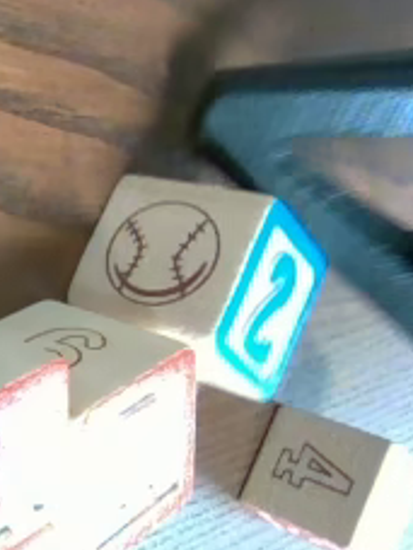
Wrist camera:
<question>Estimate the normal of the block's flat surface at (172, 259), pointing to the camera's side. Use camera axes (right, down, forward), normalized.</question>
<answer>(-0.32, -0.35, -0.88)</answer>
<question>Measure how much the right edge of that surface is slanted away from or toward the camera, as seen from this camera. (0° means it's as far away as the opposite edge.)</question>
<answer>Toward the camera by 22 degrees</answer>
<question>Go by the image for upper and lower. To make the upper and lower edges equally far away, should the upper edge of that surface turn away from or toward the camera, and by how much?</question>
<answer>Turn it toward the camera by 23 degrees</answer>
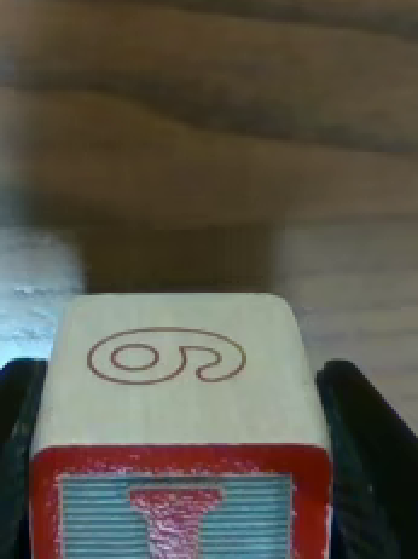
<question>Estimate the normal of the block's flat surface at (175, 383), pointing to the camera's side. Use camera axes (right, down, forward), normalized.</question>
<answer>(-0.01, -0.88, -0.48)</answer>
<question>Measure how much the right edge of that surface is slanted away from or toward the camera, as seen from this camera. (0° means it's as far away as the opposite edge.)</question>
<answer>Toward the camera by 2 degrees</answer>
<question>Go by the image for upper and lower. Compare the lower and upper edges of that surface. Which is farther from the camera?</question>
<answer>The upper edge</answer>
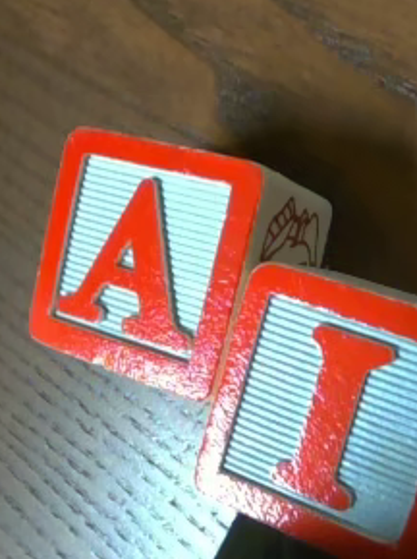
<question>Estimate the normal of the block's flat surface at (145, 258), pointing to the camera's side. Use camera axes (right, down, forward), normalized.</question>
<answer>(-0.45, -0.04, -0.89)</answer>
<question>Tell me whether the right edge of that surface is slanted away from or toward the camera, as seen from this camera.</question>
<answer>Toward the camera</answer>
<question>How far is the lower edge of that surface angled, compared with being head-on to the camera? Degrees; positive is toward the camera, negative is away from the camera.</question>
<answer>5</answer>
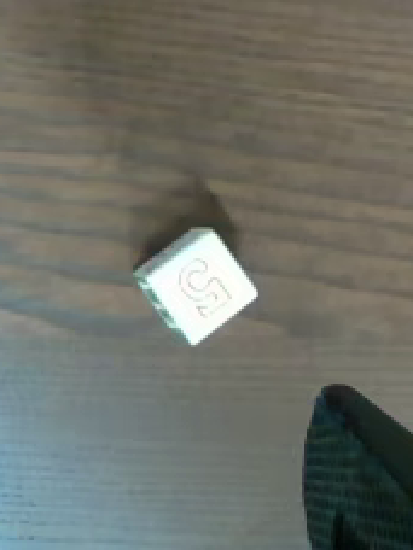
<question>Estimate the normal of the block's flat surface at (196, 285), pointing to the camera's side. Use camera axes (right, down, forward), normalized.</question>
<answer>(0.28, 0.08, -0.96)</answer>
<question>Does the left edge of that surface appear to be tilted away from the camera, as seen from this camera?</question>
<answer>No</answer>
